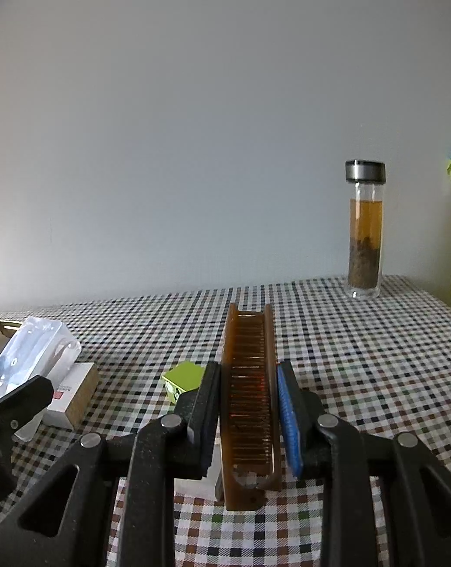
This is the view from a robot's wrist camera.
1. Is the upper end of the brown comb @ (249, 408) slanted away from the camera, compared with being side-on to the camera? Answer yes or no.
Yes.
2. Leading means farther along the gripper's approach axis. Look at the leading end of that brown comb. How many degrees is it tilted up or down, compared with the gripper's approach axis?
Up by 34 degrees.
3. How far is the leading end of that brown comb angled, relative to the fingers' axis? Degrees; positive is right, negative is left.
-1
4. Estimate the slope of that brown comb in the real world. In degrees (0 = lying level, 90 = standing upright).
25 degrees.
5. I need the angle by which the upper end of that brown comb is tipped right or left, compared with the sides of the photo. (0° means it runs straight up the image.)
Left by 1 degree.
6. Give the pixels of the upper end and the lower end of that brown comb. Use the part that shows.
(247, 303) and (250, 511)
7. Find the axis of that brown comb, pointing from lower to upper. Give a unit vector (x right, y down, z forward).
[0.04, -0.71, 0.70]
